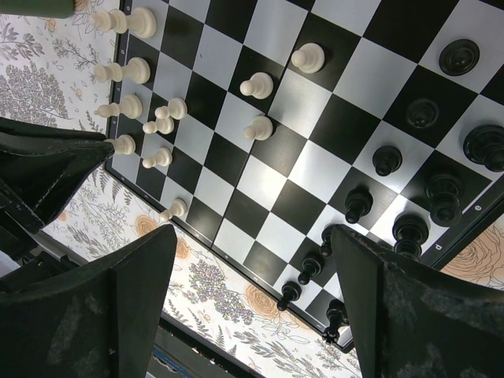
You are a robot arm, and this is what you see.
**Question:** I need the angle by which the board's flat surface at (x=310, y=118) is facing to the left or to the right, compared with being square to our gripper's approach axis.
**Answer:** 31 deg left

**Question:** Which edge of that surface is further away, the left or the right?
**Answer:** Left

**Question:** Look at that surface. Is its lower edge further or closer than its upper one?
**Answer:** Further

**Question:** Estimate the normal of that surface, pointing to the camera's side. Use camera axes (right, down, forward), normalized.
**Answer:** x=-0.48, y=0.36, z=-0.80

